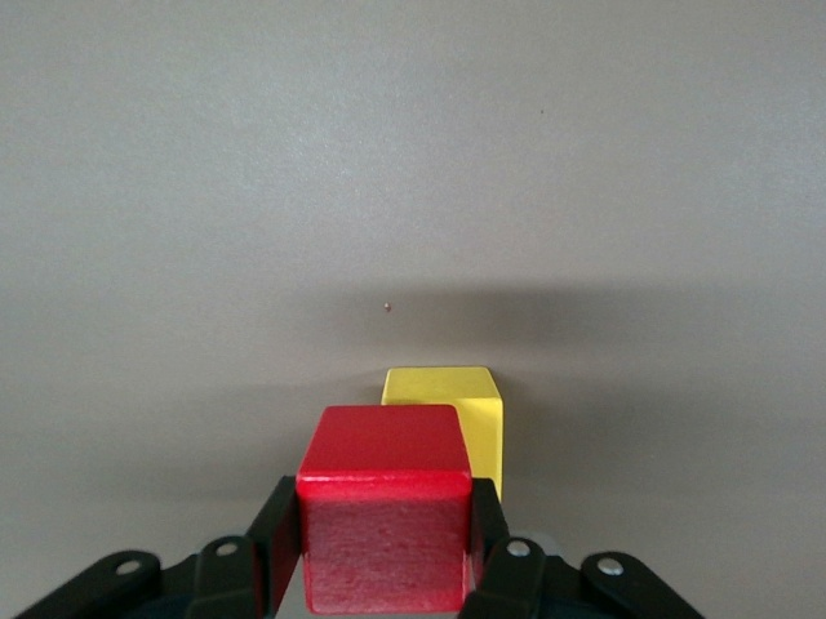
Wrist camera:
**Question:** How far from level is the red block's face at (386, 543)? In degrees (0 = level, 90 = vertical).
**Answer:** 1°

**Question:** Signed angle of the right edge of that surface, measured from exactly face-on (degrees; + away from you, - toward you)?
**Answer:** -4

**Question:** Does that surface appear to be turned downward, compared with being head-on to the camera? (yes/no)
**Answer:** yes

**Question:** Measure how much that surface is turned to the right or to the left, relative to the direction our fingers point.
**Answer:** 0°

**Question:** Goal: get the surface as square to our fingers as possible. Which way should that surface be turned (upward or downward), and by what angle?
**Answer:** turn it 4° up

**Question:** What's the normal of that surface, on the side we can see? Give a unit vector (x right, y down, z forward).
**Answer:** [-0.01, 0.15, -0.99]

